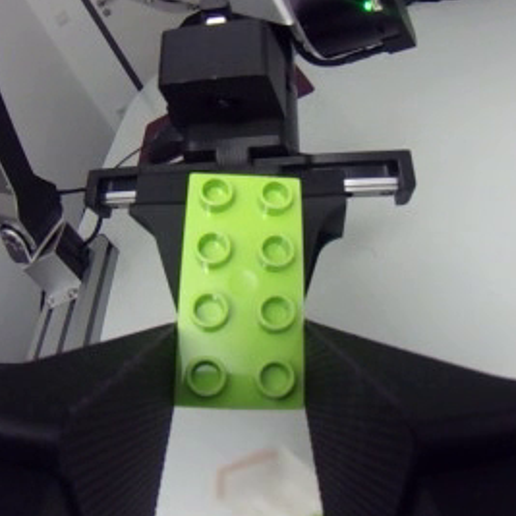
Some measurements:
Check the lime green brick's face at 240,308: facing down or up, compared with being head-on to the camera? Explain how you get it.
Normal (right, down, forward): [0.03, -0.34, -0.94]
Result: up

